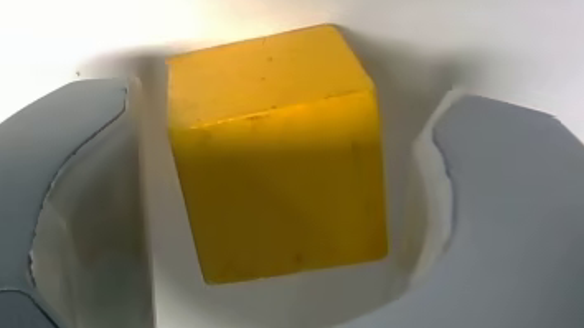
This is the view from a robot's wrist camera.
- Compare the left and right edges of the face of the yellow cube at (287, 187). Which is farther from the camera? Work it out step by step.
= Normal (right, down, forward): [0.17, 0.41, -0.89]
Result: right
